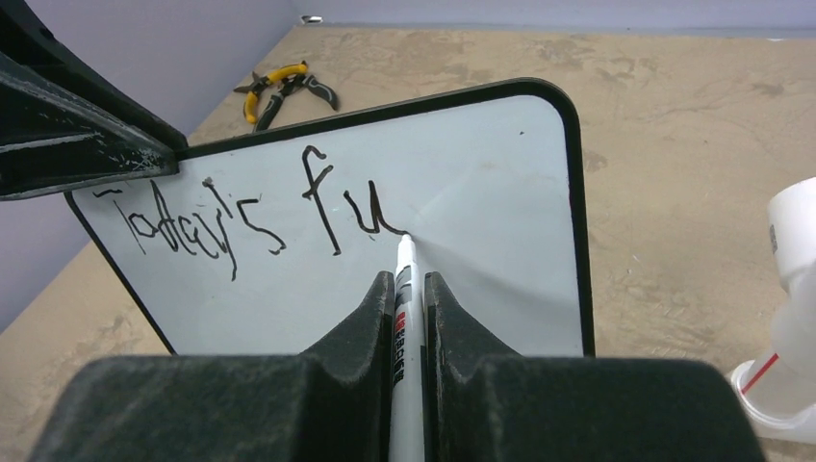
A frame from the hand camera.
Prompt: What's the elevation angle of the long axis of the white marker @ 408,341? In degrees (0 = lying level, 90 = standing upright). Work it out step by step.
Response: Ends: lower 409,461; upper 408,235
Axis, upper to lower (right, down, forward): [0.00, 0.34, -0.94]
Up: [-0.34, -0.54, -0.77]
Result: 32 degrees

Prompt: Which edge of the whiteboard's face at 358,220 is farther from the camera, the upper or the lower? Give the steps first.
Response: Normal (right, down, forward): [-0.29, 0.48, -0.83]
Result: The lower edge

